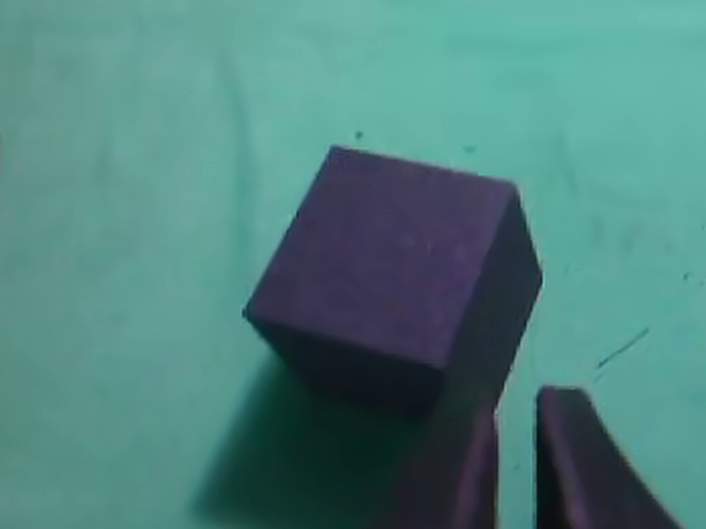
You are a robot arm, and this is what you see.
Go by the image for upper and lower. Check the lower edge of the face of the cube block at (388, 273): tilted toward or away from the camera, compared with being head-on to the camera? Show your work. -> Normal (right, down, forward): [-0.29, -0.51, -0.81]
Result: Toward the camera
